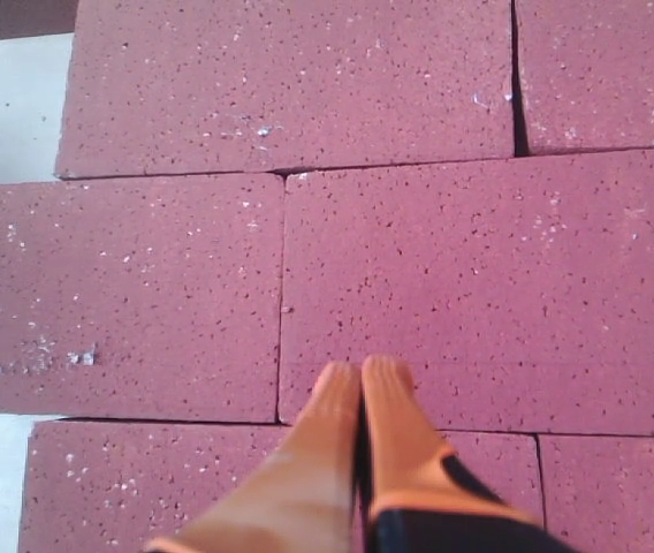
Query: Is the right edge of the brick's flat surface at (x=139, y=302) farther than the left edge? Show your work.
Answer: Normal (right, down, forward): (-0.26, -0.15, -0.95)
Result: no
